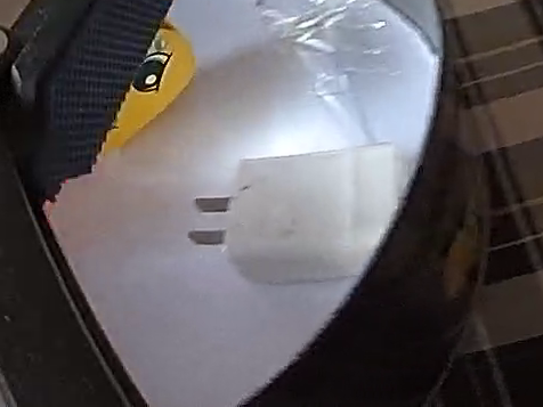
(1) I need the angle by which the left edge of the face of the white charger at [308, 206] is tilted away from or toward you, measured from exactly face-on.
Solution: away by 22°
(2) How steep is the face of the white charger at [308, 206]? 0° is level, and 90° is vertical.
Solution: 4°
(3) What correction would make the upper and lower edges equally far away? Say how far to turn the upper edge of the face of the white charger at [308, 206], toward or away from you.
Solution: turn it toward me by 33°
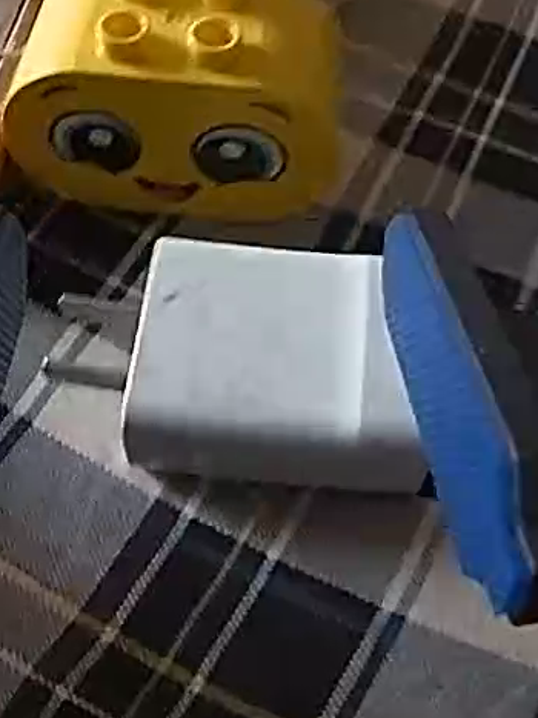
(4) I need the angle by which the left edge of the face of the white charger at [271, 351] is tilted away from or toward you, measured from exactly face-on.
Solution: toward by 2°
